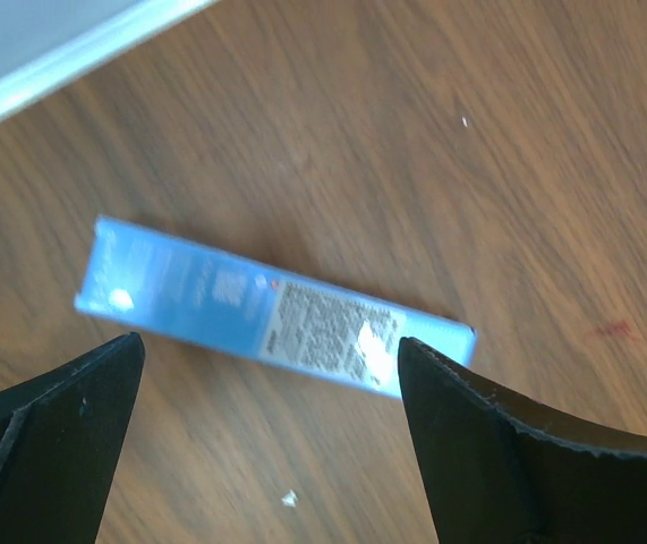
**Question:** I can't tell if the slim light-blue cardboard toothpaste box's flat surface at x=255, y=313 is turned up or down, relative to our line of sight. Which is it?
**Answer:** Down.

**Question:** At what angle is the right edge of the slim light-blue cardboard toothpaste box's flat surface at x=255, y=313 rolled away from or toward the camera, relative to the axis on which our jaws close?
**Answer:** 5° away.

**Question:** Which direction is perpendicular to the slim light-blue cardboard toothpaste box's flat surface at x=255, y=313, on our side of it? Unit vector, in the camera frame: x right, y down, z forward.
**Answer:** x=0.18, y=0.08, z=-0.98

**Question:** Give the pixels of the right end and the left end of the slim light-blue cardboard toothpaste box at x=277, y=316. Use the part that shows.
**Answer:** x=469, y=370 and x=83, y=262

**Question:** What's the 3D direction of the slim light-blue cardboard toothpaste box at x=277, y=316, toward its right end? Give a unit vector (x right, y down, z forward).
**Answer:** x=0.94, y=0.28, z=0.19

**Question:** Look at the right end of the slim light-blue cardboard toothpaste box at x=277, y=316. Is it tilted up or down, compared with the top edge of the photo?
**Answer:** Down.

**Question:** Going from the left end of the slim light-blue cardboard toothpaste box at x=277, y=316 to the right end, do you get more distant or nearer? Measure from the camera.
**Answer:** More distant.

